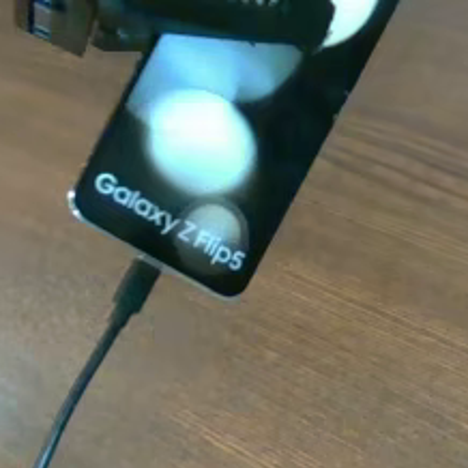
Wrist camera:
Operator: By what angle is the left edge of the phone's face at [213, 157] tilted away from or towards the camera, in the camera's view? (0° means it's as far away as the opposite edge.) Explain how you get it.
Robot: Normal (right, down, forward): (0.03, -0.22, -0.98)
Result: 0 deg
